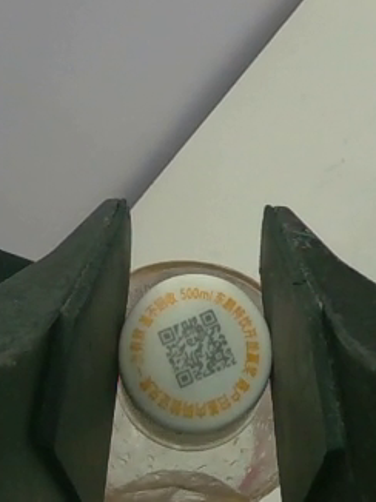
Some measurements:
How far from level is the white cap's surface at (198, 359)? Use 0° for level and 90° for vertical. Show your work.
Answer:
Normal (right, down, forward): (-0.01, -0.19, -0.98)
Up: (-0.38, -0.48, -0.79)
Result: 29°
